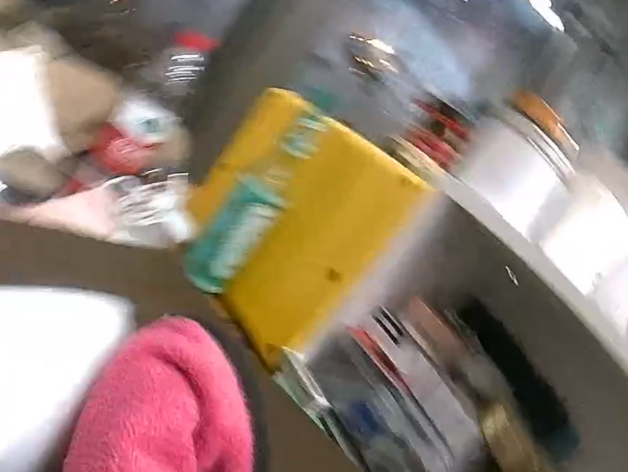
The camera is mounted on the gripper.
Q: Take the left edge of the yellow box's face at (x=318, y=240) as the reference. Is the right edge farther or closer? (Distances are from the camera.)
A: closer
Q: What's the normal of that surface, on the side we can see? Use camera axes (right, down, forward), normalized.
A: x=-0.48, y=-0.33, z=-0.81
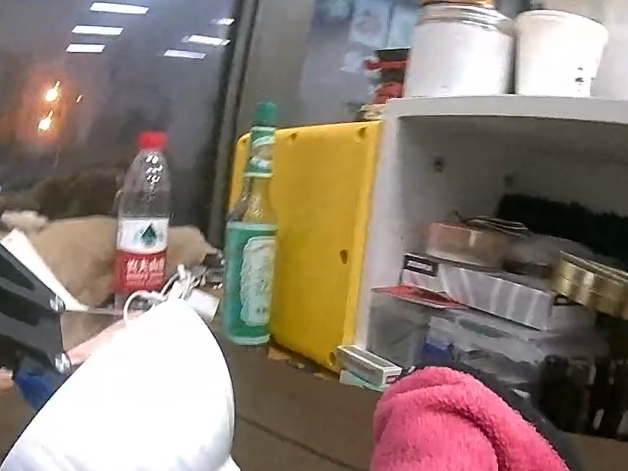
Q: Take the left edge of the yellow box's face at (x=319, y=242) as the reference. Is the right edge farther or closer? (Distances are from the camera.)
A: closer
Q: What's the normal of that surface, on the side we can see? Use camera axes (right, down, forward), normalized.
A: x=-0.76, y=-0.05, z=-0.65
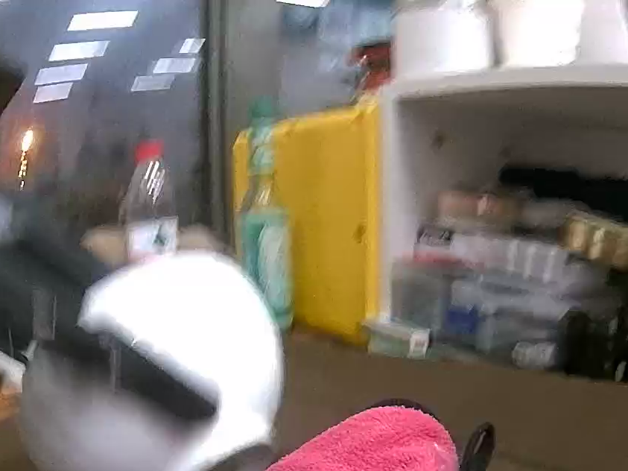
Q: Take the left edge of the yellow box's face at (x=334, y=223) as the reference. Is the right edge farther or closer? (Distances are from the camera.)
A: closer
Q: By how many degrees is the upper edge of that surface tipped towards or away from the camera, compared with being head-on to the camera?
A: 1 degree towards
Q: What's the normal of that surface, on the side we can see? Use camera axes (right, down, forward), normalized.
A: x=-0.76, y=0.03, z=-0.65
